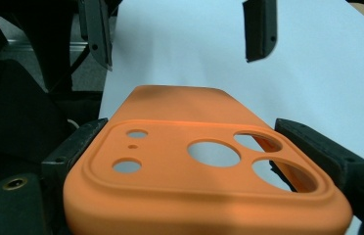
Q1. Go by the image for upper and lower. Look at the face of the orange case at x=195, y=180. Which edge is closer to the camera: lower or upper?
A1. Lower

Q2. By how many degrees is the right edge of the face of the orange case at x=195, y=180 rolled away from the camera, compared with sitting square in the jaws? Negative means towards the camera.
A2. 2

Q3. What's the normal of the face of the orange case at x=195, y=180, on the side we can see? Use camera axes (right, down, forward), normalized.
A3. (0.06, -0.90, -0.42)

